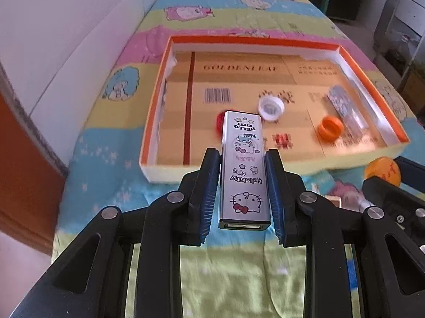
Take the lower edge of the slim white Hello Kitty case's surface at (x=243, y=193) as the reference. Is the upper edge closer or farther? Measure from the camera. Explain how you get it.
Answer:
Normal (right, down, forward): x=0.07, y=-0.51, z=-0.86
Result: farther
